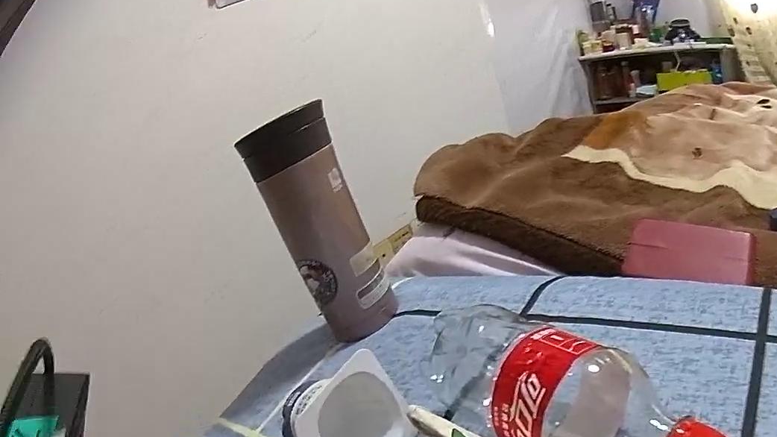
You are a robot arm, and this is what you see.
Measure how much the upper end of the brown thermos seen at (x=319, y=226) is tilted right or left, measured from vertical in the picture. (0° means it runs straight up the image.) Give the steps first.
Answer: Ends: upper (x=278, y=117); lower (x=370, y=334)
Result: left by 23 degrees
